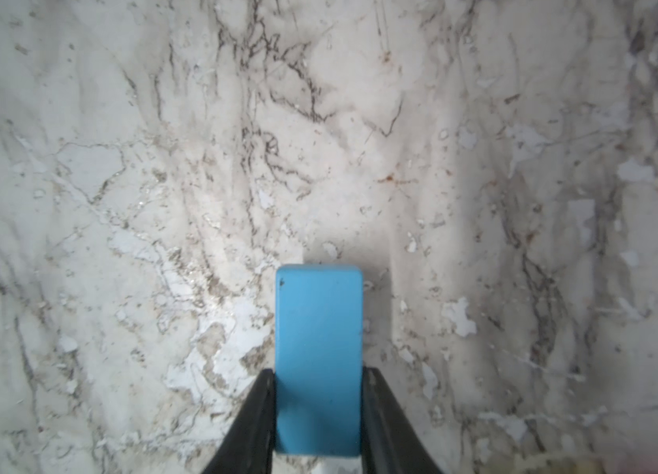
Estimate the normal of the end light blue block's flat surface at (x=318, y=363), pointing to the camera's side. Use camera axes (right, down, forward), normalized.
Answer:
[0.02, 0.01, -1.00]
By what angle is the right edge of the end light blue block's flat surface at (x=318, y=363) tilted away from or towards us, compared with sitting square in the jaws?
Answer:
2 deg towards us
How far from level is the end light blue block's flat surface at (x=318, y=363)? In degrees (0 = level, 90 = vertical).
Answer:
2 deg
